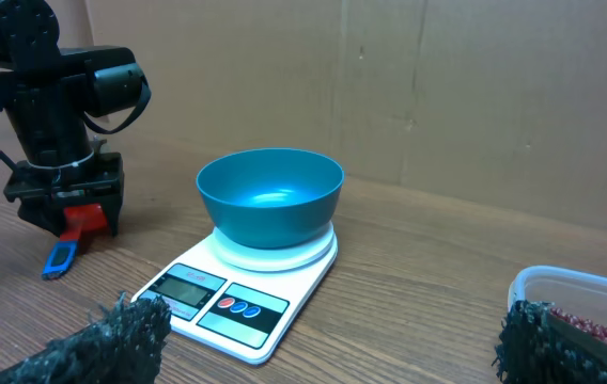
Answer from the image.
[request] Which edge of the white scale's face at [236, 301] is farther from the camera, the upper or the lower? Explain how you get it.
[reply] Normal (right, down, forward): (-0.04, -0.86, -0.51)
Result: upper
